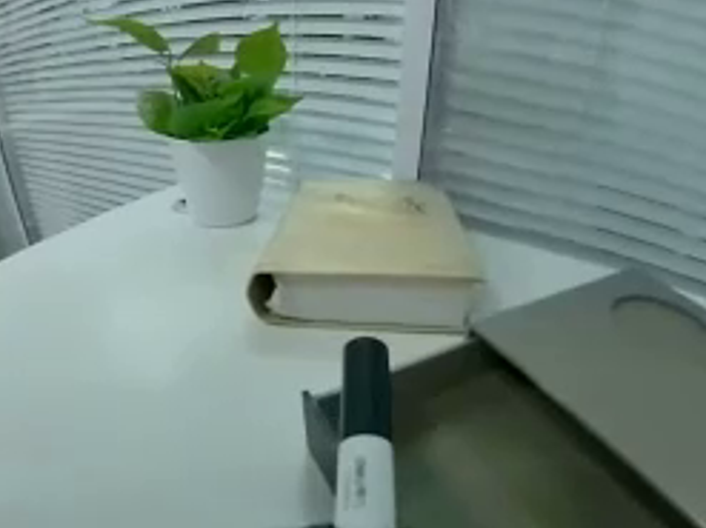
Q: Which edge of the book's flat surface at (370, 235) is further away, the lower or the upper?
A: the upper edge
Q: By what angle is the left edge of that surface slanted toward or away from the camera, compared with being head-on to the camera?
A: 4° toward the camera
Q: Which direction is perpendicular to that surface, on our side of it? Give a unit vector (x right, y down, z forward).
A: [0.01, -0.89, -0.47]
